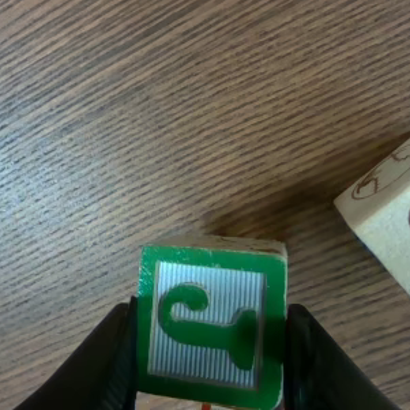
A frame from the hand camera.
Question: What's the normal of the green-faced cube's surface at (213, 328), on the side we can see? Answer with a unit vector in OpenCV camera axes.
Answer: (-0.15, 0.07, -0.99)

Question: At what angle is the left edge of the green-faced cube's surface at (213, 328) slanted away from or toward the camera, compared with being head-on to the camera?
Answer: 8° away from the camera

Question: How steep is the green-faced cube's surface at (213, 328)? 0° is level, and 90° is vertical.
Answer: 9°

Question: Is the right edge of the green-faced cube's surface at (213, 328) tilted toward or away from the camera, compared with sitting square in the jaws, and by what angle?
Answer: 7° toward the camera

